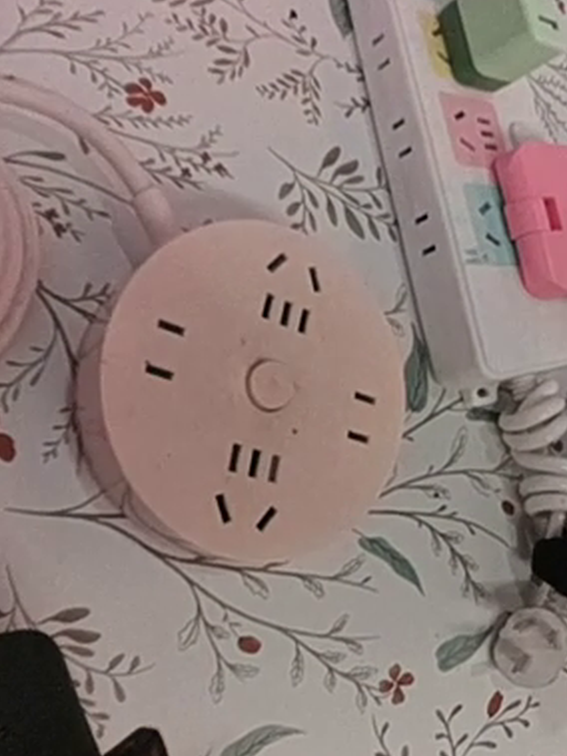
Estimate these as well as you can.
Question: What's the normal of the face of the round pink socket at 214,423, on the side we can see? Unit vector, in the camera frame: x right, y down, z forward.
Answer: (0.48, -0.16, -0.86)

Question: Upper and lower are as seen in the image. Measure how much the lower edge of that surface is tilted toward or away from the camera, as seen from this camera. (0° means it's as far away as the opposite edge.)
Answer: Toward by 7°.

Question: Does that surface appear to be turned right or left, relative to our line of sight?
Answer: Right.

